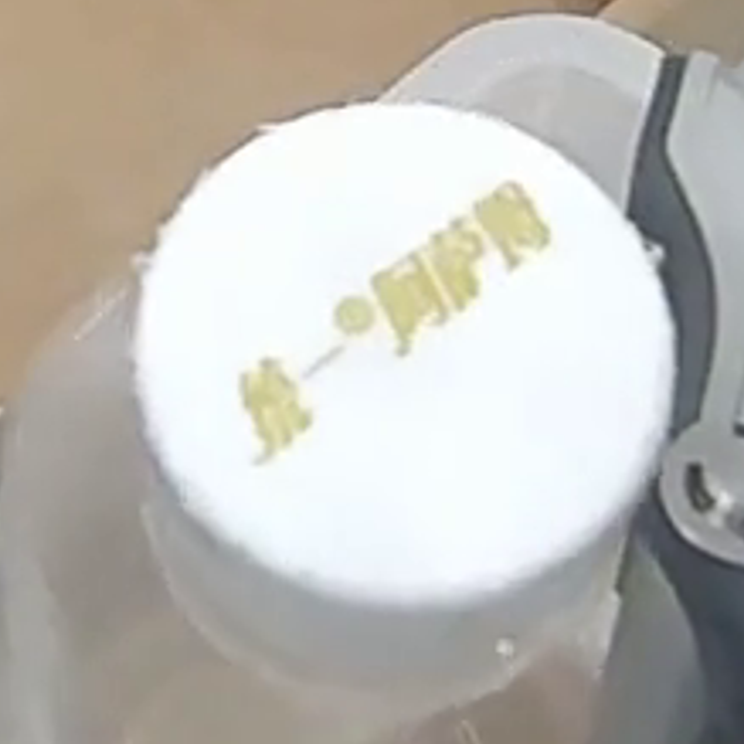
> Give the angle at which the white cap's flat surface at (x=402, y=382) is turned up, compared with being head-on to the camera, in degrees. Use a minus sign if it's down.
25
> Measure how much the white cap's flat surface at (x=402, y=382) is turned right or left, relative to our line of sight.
Left by 3°
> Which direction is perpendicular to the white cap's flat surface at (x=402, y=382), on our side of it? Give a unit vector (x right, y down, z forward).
(-0.07, -0.43, -0.90)
